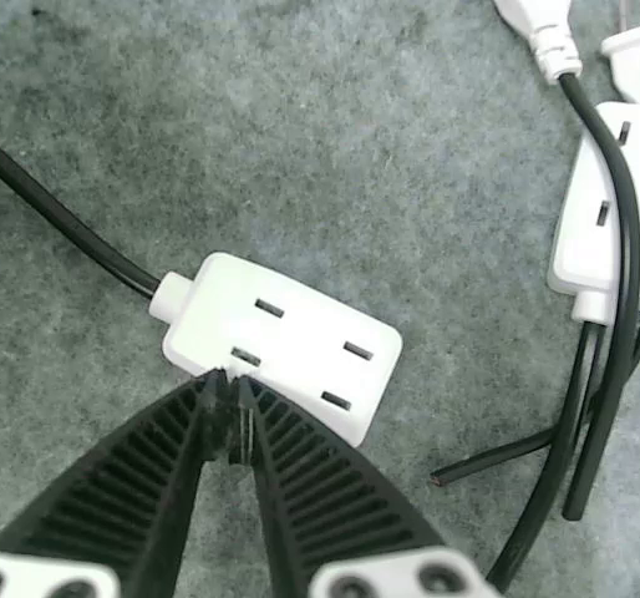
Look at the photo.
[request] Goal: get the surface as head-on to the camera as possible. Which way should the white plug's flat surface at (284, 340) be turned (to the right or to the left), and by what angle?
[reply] Turn it 4° left.
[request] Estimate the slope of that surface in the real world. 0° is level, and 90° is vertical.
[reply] 8°.
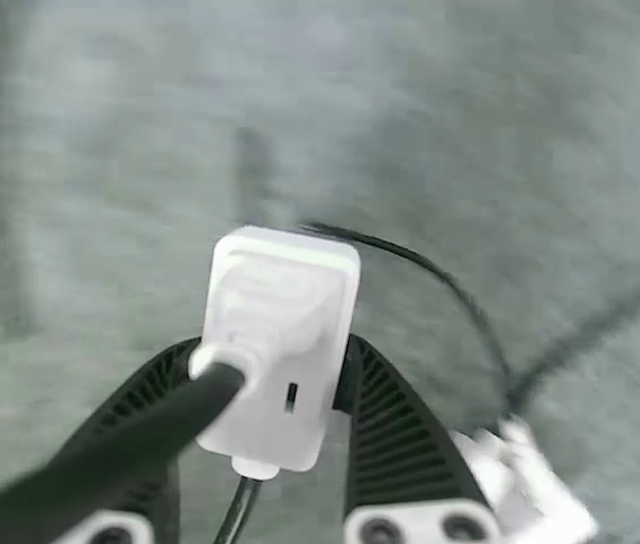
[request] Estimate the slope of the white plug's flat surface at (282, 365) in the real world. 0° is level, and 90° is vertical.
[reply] 16°.
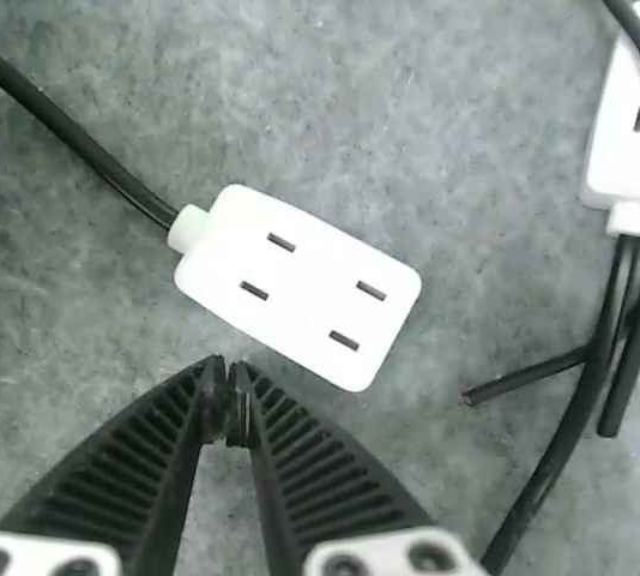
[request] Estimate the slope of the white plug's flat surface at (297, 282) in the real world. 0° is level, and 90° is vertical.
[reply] 10°.
